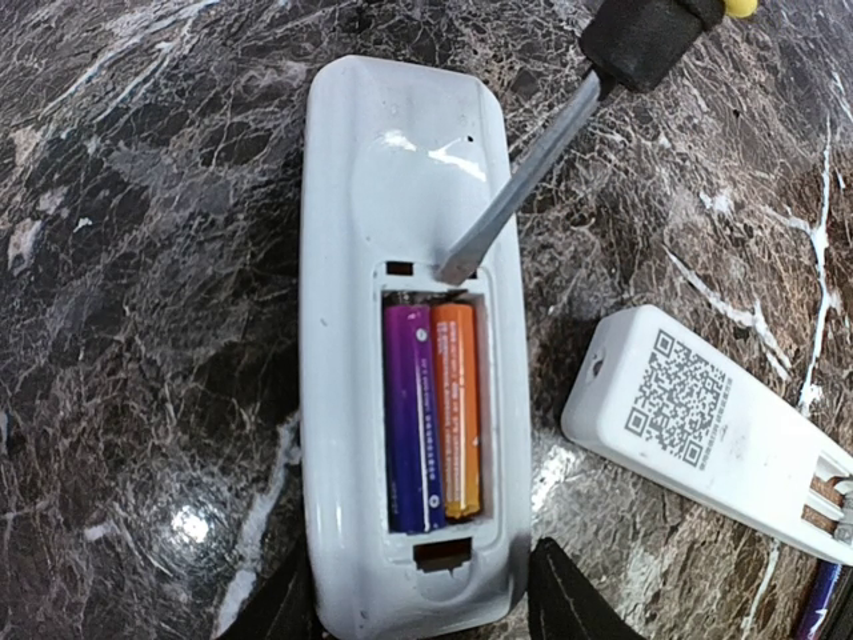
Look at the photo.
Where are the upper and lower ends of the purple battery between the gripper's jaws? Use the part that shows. (x=407, y=305) and (x=418, y=532)
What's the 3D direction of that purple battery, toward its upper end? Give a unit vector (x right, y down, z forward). x=-0.05, y=-0.99, z=0.15
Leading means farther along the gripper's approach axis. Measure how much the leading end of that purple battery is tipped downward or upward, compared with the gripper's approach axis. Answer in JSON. {"direction": "up", "degrees": 58}
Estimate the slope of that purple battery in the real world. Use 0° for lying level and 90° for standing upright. 1 degree.
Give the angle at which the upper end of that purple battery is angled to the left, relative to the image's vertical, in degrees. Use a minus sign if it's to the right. 3
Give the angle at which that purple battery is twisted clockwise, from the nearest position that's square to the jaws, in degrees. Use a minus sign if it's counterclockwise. -2
